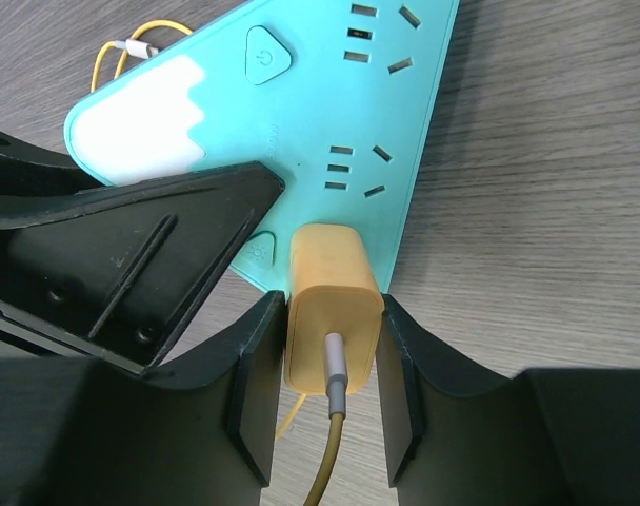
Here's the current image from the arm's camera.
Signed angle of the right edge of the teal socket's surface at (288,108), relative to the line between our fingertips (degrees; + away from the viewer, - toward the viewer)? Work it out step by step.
Normal (right, down, forward): x=0.09, y=0.48, z=-0.87
Line between the fingertips: x=1.00, y=0.01, z=-0.04
Result: 7

